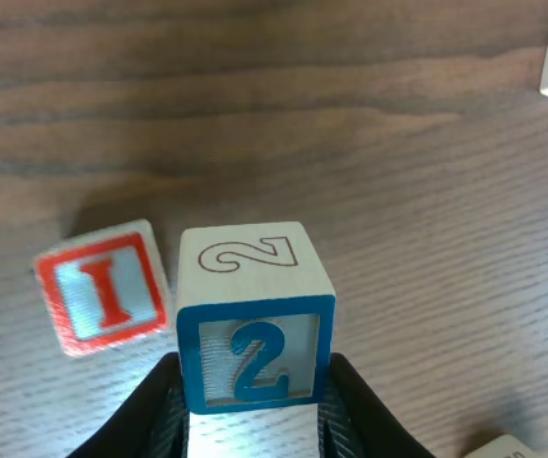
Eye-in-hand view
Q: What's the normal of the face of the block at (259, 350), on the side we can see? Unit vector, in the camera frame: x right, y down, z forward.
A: (0.14, 0.37, -0.92)
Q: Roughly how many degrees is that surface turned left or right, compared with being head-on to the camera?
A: right by 8°
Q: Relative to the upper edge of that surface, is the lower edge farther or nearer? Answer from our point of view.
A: farther
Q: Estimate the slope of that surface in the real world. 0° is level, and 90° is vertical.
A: 15°
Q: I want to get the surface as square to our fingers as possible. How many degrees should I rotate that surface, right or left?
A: turn it left by 5°
